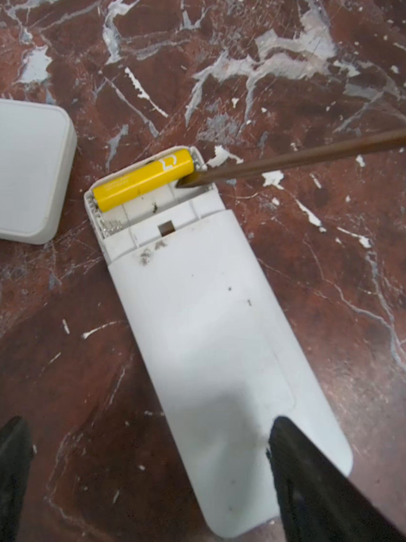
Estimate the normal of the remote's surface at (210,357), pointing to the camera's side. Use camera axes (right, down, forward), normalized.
[0.16, -0.16, -0.97]
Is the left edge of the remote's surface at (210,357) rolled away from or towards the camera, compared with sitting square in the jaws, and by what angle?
Away from the camera by 1°.
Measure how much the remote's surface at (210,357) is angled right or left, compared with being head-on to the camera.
Right by 10°.
